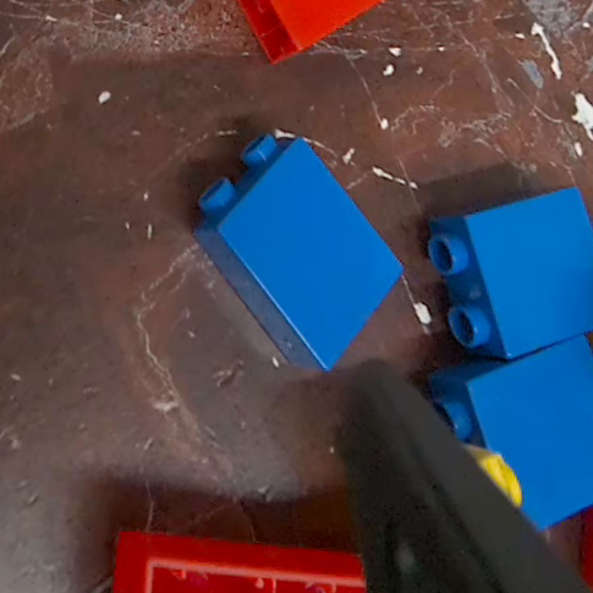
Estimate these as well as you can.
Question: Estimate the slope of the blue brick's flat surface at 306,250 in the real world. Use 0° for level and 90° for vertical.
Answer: 0°

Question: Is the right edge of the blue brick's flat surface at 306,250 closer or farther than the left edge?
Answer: farther

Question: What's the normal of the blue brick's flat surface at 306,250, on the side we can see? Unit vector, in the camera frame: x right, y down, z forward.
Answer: [0.49, 0.00, -0.87]

